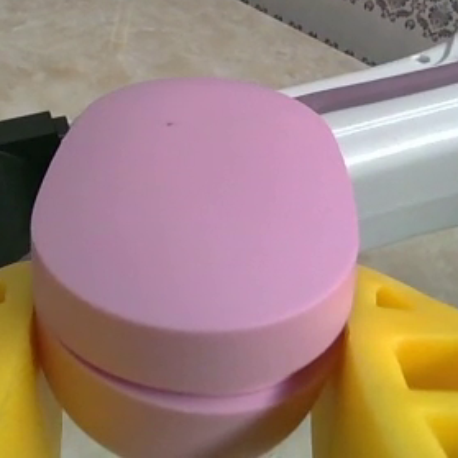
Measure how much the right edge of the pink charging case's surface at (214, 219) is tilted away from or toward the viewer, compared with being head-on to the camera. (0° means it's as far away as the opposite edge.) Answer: 4 degrees away from the viewer
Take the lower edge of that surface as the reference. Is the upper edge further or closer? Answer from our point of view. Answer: Further
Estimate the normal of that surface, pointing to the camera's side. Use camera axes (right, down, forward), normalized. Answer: [0.06, -0.72, -0.69]
